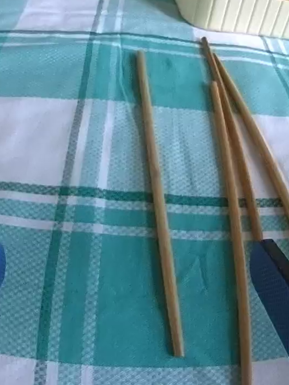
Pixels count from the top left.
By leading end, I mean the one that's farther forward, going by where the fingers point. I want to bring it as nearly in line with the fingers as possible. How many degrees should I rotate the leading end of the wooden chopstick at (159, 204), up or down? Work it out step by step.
Ends: upper (137, 51); lower (177, 357)
Axis, lower to upper (right, down, forward): [-0.09, -0.84, 0.53]
Fingers: [-0.06, -0.38, 0.92]
Result: Turn it down by 35 deg.
